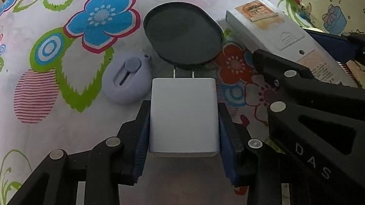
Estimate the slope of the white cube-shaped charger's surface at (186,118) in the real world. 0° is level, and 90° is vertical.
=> 2 deg.
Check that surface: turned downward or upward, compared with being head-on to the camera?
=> Up.
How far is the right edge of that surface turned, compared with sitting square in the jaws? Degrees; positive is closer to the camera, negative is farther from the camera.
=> 2
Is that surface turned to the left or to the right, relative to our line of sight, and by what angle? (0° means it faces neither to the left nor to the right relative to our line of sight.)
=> 0 deg.
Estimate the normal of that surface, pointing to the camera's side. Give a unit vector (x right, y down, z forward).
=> x=-0.02, y=-0.38, z=-0.93
